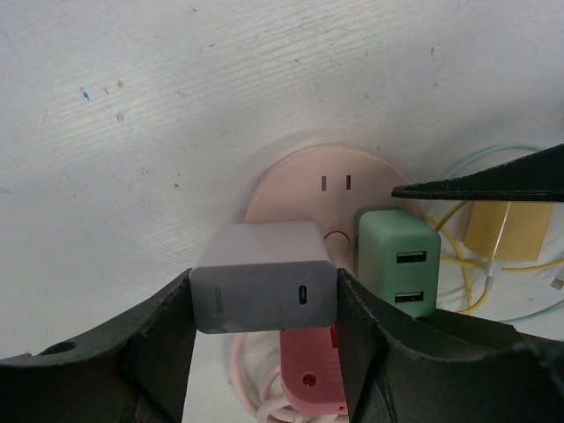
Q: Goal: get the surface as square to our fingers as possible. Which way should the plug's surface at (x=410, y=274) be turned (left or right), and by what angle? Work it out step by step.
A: Normal (right, down, forward): [0.03, 0.20, -0.98]
Fingers: [0.00, -0.74, 0.67]
Result: Turn it left by 2 degrees.
